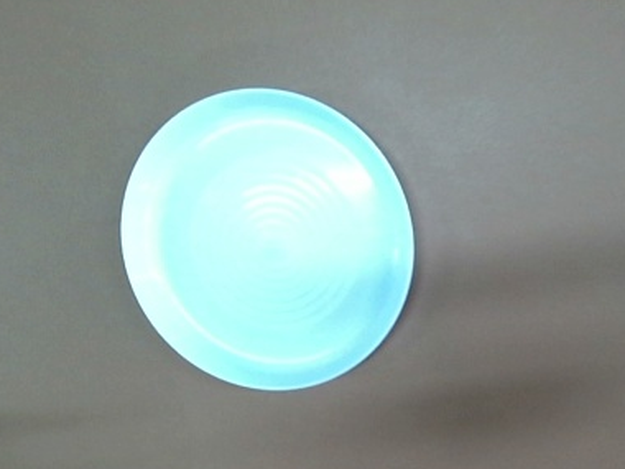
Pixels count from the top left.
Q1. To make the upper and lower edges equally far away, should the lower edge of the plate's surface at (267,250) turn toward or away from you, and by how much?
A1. turn it toward me by 4 degrees

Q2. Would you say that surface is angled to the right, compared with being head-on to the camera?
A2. no

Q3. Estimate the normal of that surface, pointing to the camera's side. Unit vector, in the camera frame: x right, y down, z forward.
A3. (-0.21, 0.03, -0.98)

